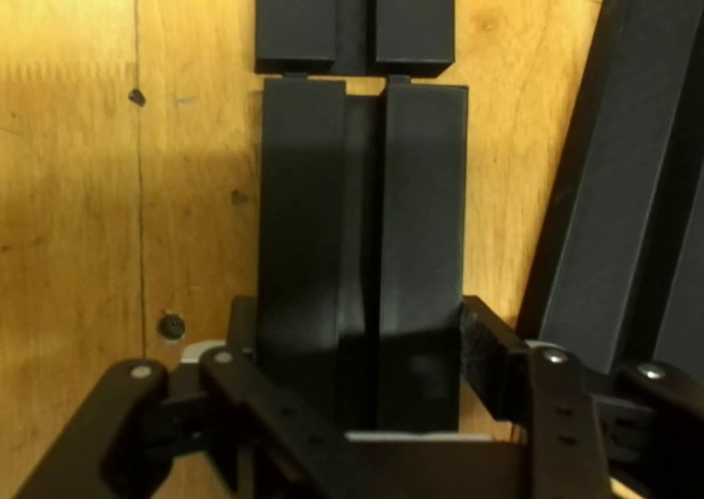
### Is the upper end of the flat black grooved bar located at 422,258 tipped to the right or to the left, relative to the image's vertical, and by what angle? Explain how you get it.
Ends: upper 432,82; lower 412,433
Result: Right by 3 degrees.

